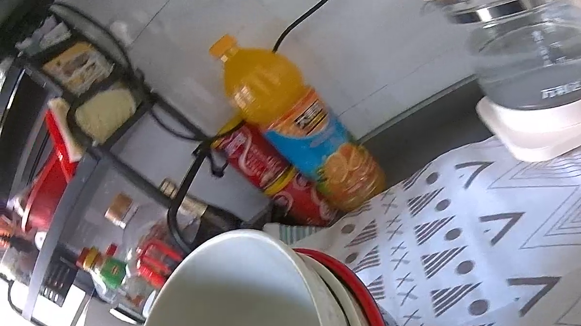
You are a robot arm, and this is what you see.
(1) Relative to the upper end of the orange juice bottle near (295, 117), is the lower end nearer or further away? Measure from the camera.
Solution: further away
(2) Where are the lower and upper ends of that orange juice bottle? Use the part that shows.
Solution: (368, 202) and (220, 38)
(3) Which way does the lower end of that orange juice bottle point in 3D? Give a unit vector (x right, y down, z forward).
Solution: (0.66, 0.71, 0.23)
